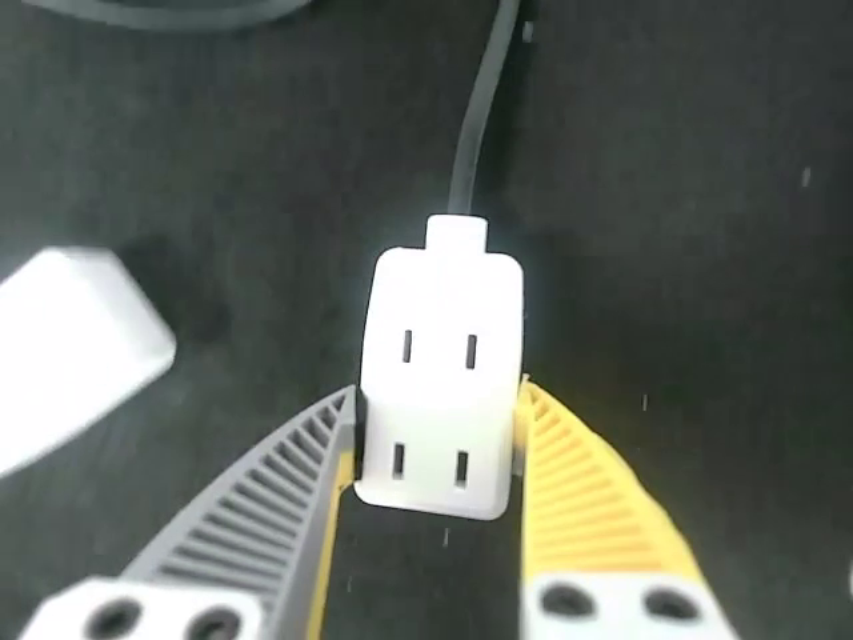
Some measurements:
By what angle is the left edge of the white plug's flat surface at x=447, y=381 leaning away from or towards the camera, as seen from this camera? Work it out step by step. Normal (right, down, forward): x=-0.10, y=-0.04, z=-0.99
Result: Away by 4 deg.
